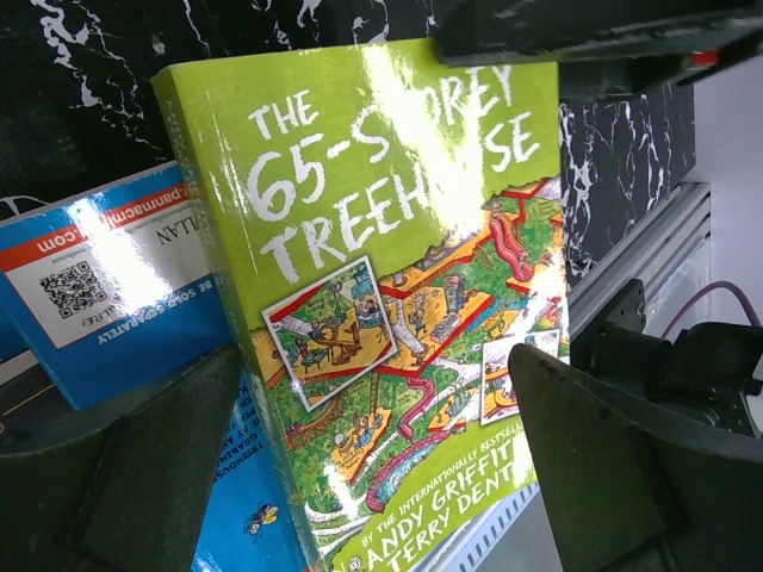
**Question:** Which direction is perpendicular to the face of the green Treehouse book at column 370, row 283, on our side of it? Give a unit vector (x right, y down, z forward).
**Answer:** [0.52, 0.21, -0.83]

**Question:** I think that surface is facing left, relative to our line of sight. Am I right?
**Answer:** No

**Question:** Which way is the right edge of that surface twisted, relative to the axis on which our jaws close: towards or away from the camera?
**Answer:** Away

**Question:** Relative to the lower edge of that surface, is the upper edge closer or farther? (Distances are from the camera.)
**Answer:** Closer

